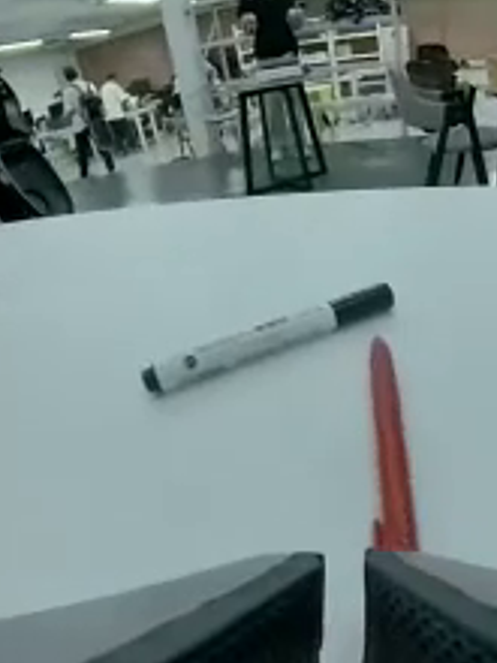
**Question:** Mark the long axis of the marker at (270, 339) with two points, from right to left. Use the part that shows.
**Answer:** (393, 295) and (143, 385)

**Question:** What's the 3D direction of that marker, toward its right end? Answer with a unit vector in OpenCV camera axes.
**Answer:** (0.94, -0.33, 0.12)

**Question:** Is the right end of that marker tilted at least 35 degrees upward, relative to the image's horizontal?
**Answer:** No

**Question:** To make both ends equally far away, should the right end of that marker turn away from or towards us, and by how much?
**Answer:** Turn it 10 degrees towards us

